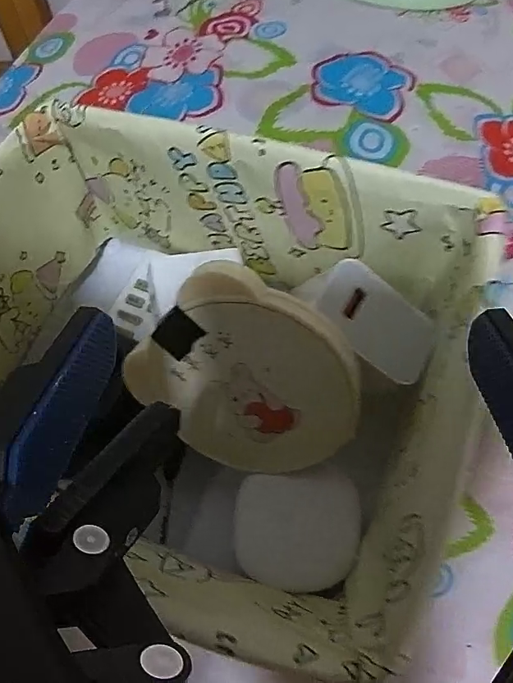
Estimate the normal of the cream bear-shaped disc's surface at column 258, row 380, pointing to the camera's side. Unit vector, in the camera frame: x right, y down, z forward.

(-0.25, 0.47, -0.85)

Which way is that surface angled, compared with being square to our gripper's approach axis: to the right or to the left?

To the left.

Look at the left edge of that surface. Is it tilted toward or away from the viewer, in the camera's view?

Away from the viewer.

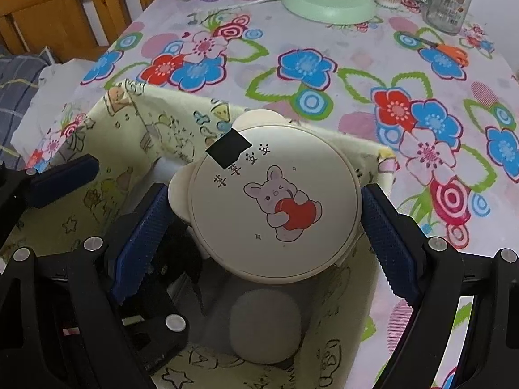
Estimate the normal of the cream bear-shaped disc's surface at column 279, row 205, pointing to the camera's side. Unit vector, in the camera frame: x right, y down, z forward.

(-0.01, -0.36, -0.93)

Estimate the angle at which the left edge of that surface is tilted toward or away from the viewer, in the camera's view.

4 degrees toward the viewer.

